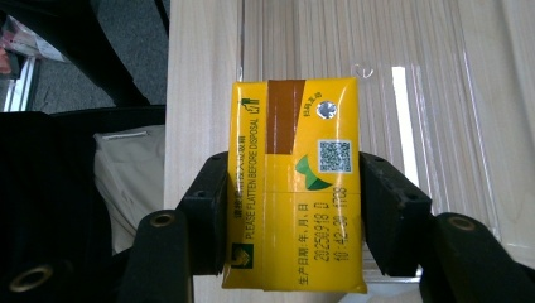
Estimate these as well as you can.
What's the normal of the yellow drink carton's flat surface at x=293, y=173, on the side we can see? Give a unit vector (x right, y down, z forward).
[-0.10, -0.21, -0.97]
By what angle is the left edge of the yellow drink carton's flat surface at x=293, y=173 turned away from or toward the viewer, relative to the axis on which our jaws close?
away by 6 degrees
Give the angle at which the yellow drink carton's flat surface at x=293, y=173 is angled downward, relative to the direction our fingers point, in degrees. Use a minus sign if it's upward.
-30
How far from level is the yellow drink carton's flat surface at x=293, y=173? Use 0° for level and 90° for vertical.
2 degrees
